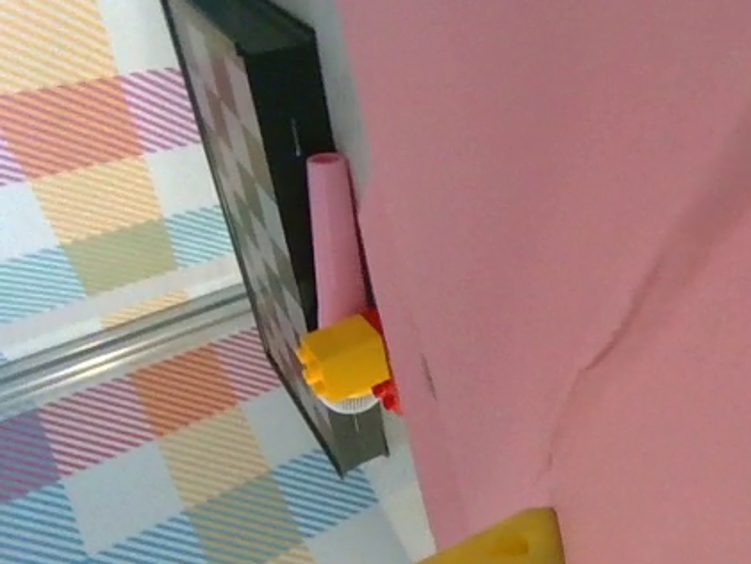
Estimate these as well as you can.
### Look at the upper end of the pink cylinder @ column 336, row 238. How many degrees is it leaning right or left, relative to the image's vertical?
6 deg left

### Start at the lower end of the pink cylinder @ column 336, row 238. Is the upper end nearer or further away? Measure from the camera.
nearer

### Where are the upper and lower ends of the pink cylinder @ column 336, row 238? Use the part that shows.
column 327, row 152 and column 345, row 323

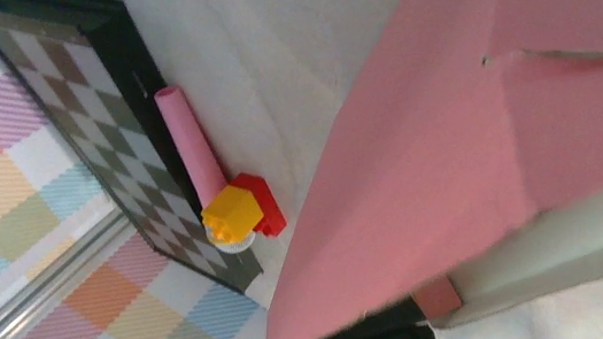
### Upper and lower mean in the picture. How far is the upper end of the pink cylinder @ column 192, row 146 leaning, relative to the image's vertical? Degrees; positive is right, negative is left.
-25

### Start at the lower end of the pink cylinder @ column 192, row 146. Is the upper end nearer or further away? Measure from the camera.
nearer

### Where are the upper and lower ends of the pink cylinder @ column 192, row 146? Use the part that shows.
column 165, row 87 and column 218, row 201

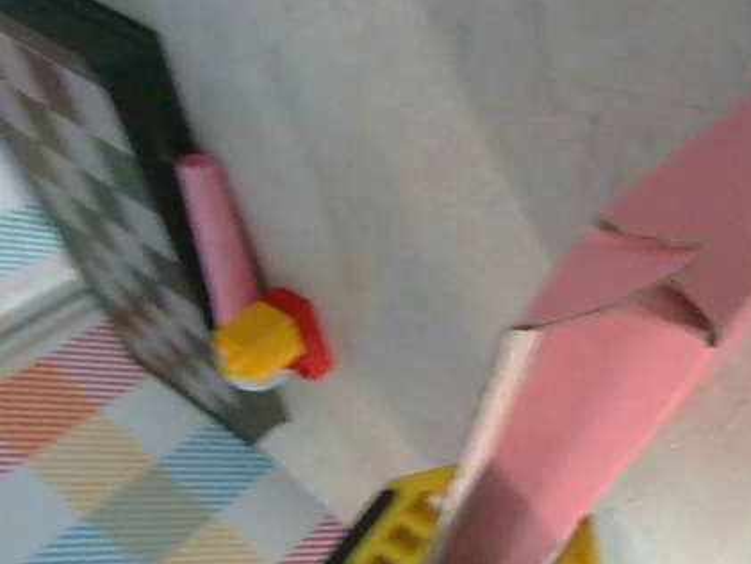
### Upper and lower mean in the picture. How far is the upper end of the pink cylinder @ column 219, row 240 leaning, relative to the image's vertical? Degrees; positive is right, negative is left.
-15

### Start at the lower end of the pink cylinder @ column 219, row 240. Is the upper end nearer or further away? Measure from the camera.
nearer

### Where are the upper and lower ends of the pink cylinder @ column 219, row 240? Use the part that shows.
column 197, row 154 and column 241, row 321

